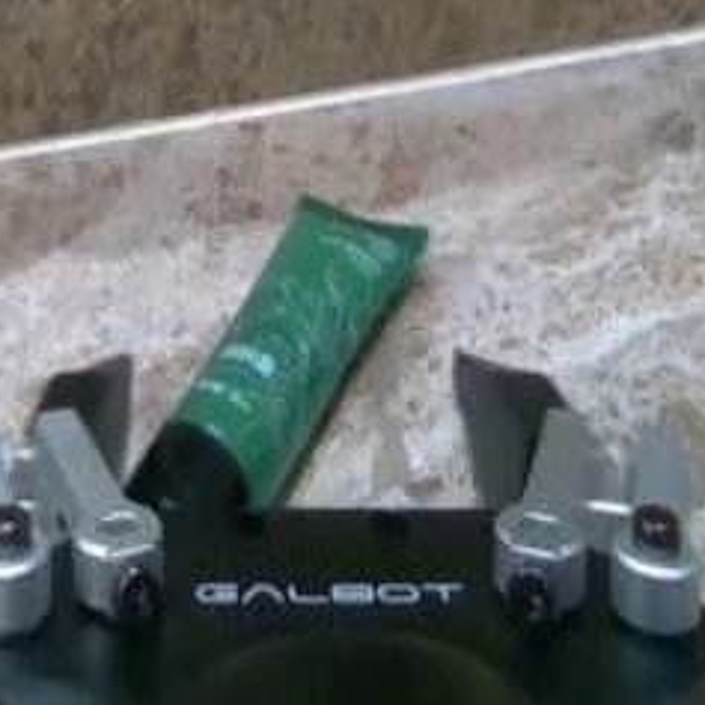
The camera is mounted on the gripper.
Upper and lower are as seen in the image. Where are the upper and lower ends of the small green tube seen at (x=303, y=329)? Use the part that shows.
(x=393, y=193) and (x=211, y=470)
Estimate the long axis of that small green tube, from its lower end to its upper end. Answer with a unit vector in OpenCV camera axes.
[0.45, -0.56, 0.69]
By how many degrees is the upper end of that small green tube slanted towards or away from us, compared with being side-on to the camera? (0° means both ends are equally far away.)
away from us by 44 deg
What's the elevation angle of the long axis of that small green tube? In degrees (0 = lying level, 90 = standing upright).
51 deg
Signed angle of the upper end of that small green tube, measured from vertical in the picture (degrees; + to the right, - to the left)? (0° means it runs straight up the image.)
33
